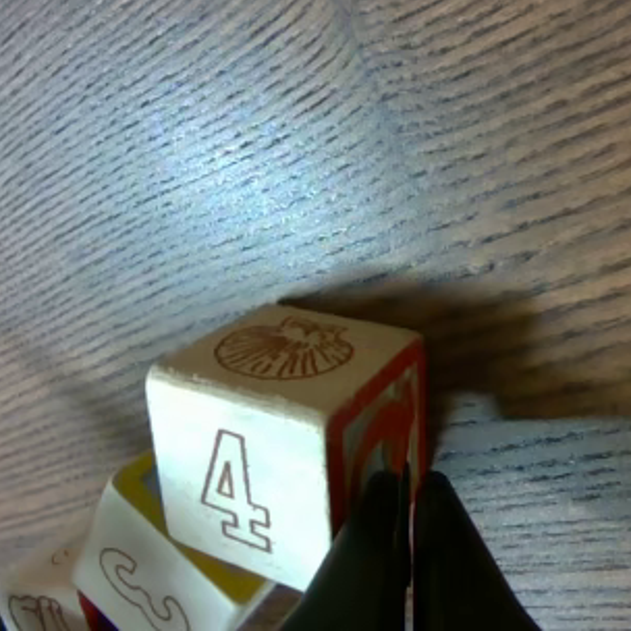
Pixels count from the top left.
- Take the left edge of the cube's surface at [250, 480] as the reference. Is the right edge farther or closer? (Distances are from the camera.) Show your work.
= Normal (right, down, forward): (-0.53, 0.33, -0.78)
Result: closer
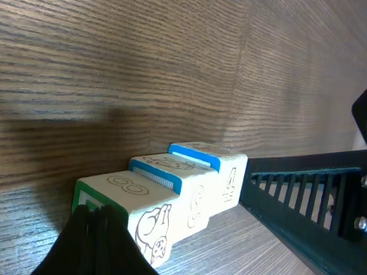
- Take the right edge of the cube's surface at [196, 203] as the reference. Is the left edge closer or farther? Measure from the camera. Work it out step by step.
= Normal (right, down, forward): (0.86, 0.15, -0.49)
Result: closer
